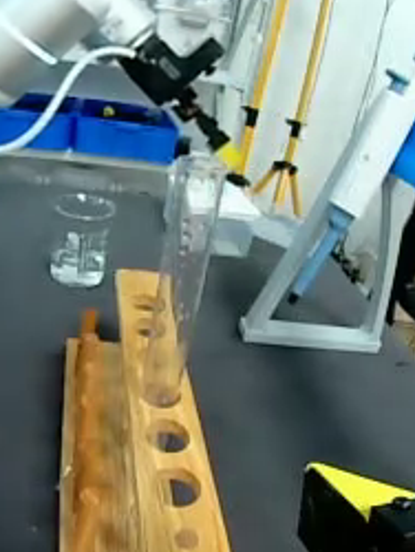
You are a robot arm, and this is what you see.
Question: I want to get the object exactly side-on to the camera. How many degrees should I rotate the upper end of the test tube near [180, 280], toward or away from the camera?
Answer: turn it 31° away from the camera

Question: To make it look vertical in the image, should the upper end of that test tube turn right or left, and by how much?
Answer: turn it 10° left

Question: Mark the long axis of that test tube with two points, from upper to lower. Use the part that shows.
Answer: [201, 154] and [157, 405]

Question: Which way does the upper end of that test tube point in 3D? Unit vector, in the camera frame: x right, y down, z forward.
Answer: x=0.18, y=-0.87, z=-0.47

